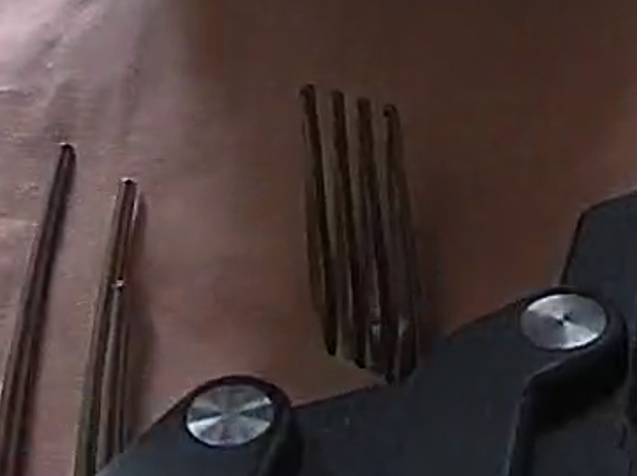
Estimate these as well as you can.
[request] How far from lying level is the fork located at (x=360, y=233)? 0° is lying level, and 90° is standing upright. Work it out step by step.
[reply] Ends: upper (x=343, y=82); lower (x=383, y=382)
Axis, lower to upper (right, down, forward): x=-0.10, y=-0.98, z=-0.15
Up: x=-0.66, y=-0.24, z=-0.71
Result: 24 degrees
